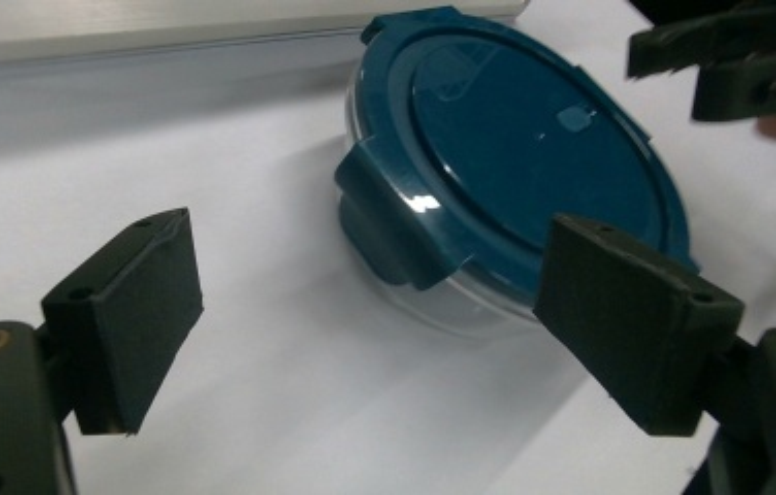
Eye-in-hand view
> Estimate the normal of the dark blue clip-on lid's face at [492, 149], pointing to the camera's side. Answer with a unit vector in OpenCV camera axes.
[0.42, -0.47, -0.78]
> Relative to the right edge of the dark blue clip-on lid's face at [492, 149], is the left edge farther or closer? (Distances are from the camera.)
Closer
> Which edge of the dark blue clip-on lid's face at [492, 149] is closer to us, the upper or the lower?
The lower edge
